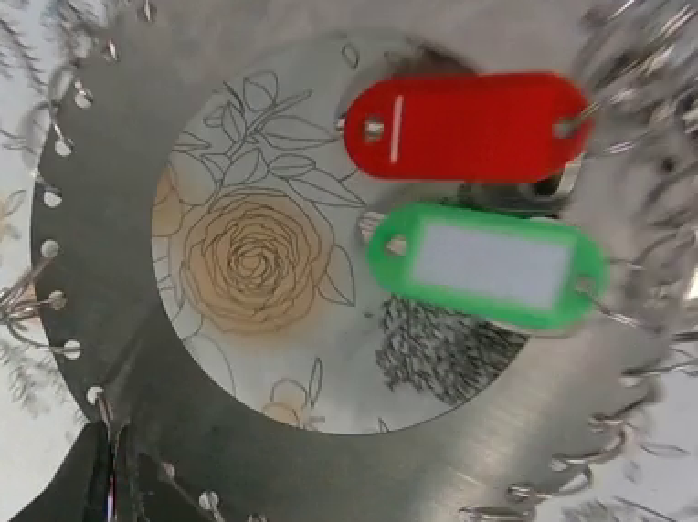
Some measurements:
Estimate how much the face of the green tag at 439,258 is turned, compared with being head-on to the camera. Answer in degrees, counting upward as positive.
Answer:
-4
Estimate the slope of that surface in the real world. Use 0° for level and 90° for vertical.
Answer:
23 degrees.
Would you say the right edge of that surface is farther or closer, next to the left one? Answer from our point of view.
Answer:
Closer.
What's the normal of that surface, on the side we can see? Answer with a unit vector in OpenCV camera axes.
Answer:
x=-0.36, y=0.06, z=-0.93
